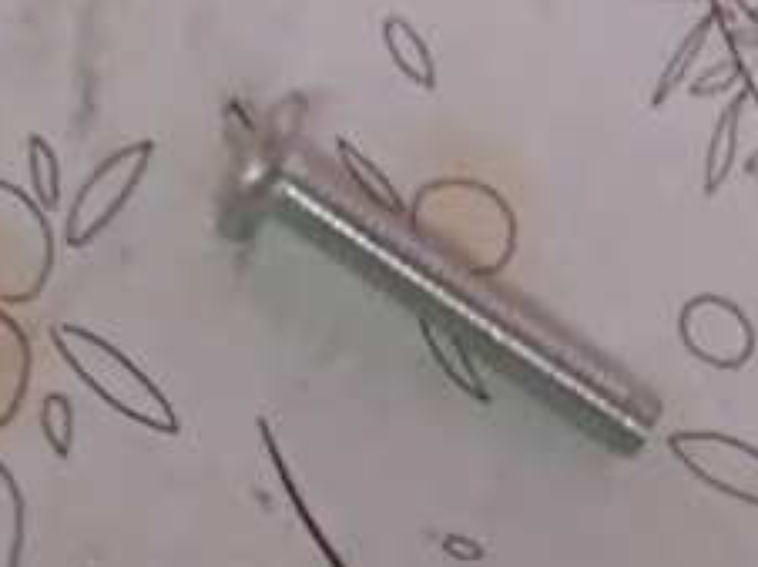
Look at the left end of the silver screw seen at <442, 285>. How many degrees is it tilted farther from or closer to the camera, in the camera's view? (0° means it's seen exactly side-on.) farther from the camera by 4°
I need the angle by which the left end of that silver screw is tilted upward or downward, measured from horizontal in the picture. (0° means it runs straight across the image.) upward by 36°
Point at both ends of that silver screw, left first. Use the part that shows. <222, 123> and <650, 438>
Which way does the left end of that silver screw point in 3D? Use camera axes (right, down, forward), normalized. [-0.83, -0.56, 0.08]
